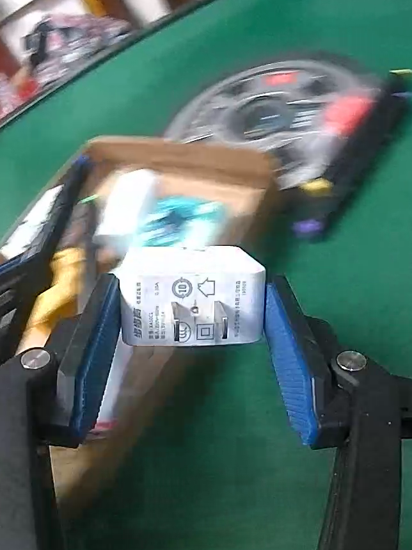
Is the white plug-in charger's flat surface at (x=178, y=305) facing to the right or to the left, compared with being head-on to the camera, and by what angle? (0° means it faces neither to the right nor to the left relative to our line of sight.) 11° to the left.
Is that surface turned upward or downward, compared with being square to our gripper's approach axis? Upward.
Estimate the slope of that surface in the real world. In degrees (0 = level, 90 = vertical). 32°.
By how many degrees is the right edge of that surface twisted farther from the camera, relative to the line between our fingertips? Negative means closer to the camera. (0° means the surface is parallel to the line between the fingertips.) -10
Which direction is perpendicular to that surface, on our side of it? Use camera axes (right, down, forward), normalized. x=-0.12, y=-0.06, z=-0.99
